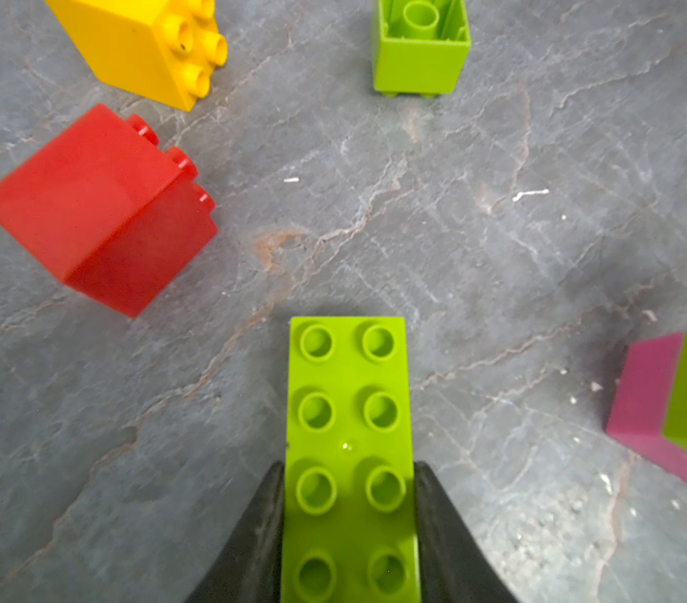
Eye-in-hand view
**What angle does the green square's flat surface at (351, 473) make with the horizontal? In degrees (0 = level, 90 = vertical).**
2 deg

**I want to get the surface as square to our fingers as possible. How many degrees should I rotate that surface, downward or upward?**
Turn it down by 44 deg

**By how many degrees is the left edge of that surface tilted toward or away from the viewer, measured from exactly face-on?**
Toward by 2 deg

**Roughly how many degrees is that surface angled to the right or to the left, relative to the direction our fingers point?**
Right by 3 deg

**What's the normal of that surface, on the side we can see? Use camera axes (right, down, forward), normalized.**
[0.02, -0.30, -0.95]

